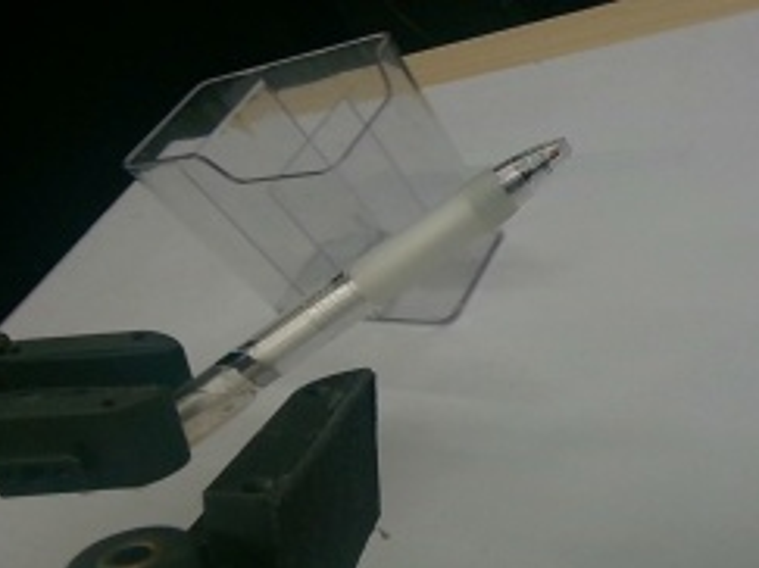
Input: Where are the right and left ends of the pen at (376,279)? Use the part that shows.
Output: (568,143) and (173,423)
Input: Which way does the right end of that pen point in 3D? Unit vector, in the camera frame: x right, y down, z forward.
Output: (0.77, -0.55, -0.32)
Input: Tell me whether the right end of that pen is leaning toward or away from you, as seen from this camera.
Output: toward me
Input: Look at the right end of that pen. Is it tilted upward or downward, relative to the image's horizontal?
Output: upward
